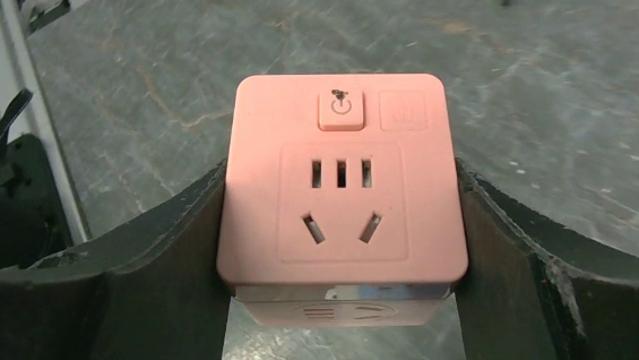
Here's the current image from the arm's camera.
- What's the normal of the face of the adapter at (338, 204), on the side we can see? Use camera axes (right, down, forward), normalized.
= (-0.04, -0.28, -0.96)
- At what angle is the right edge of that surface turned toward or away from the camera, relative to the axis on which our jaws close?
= 1° away from the camera
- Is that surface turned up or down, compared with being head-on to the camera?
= up
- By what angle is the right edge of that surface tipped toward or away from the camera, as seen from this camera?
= 0°
